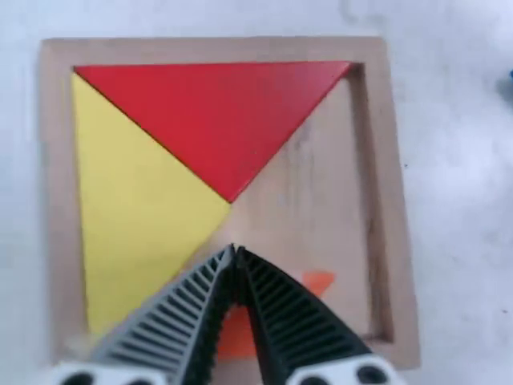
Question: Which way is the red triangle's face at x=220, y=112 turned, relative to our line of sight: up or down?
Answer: up

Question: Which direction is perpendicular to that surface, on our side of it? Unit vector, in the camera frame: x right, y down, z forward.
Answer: [0.12, -0.08, -0.99]

